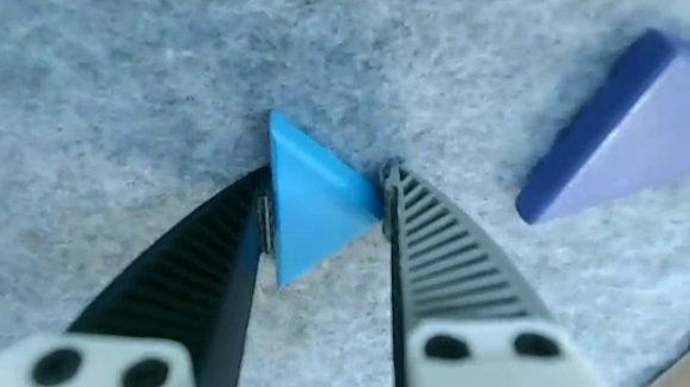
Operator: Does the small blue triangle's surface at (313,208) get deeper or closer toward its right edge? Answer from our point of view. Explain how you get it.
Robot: Normal (right, down, forward): [0.16, 0.65, -0.74]
Result: Deeper.
